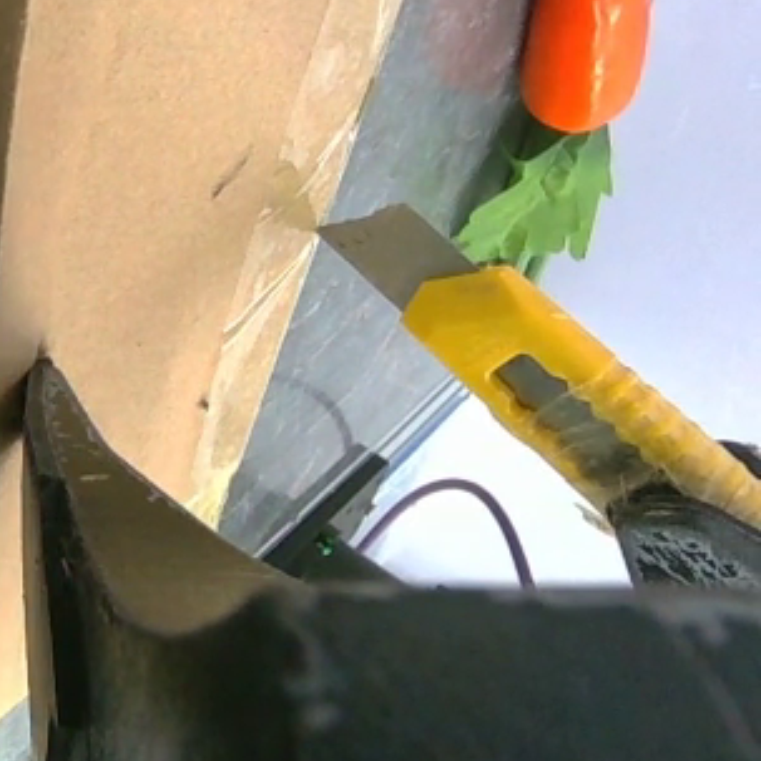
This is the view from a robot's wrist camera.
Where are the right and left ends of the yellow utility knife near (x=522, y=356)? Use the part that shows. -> (x=746, y=537) and (x=339, y=208)
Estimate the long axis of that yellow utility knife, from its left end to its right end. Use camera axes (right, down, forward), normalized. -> [0.73, 0.68, -0.06]
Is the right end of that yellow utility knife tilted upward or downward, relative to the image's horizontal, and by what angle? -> 39 degrees down
